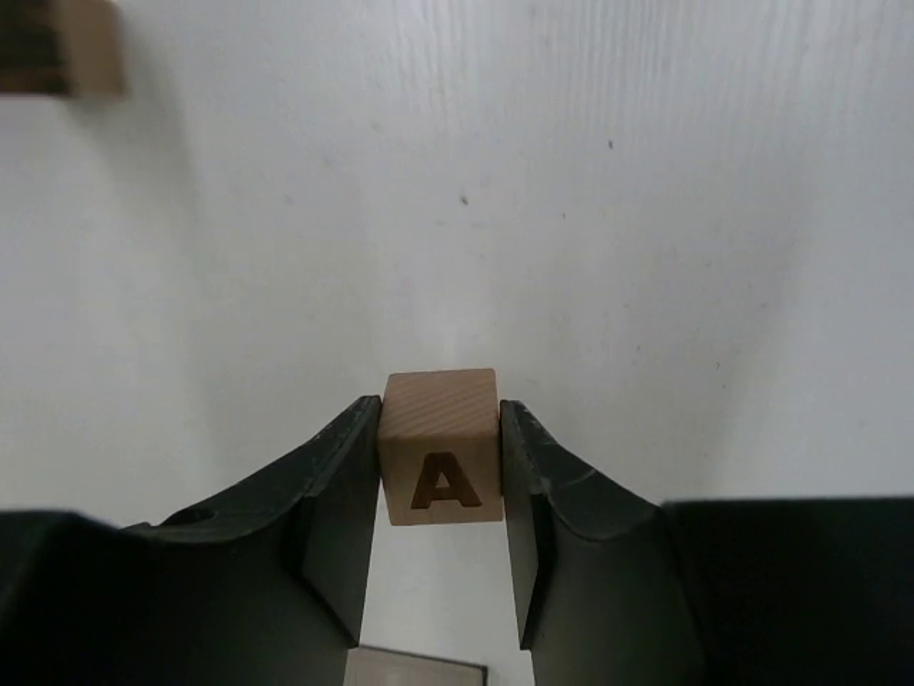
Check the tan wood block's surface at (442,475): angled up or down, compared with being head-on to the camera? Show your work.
Normal (right, down, forward): [-0.02, 0.46, -0.89]
Result: down
